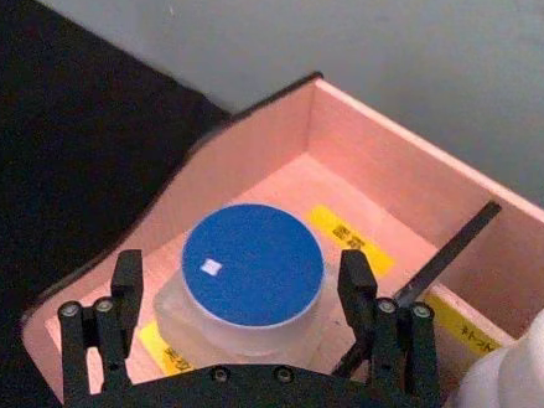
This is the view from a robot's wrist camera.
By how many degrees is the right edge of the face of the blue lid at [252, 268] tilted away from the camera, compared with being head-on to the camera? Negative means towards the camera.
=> 1
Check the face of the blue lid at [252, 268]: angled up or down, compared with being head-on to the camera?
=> up
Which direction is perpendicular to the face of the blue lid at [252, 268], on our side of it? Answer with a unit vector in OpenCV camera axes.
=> (0.04, -0.62, -0.79)
